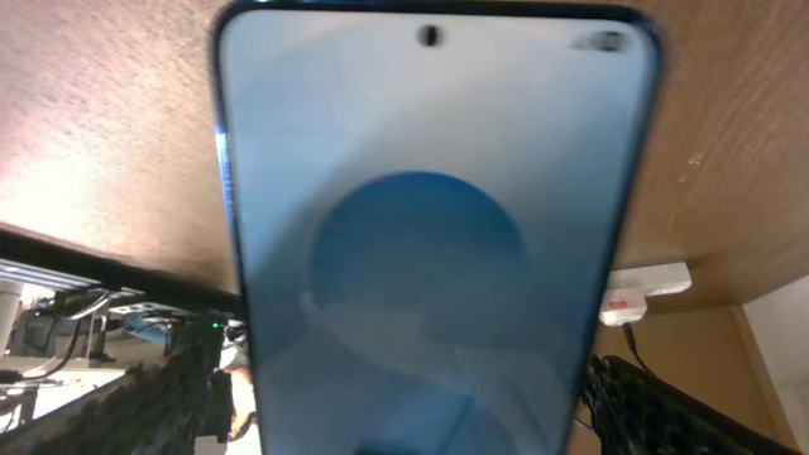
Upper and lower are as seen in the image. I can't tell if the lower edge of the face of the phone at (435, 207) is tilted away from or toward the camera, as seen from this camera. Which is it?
away

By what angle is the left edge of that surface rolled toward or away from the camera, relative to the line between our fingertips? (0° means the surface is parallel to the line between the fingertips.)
2 degrees away

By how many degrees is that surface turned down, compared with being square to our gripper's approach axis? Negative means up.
-2

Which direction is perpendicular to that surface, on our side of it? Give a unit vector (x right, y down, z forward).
x=-0.03, y=0.40, z=-0.92

